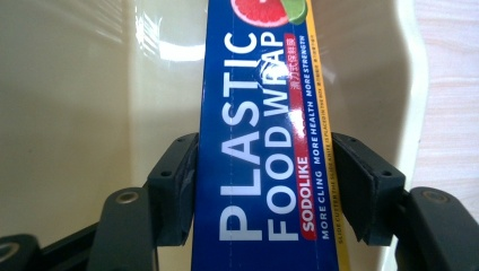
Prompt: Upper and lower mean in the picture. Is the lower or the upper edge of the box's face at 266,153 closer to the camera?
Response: lower

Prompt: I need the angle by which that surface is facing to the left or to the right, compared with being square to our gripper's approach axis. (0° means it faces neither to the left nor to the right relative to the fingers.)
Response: 2° right

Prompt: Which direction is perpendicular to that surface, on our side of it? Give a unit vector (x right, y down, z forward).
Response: x=0.02, y=-0.34, z=-0.94

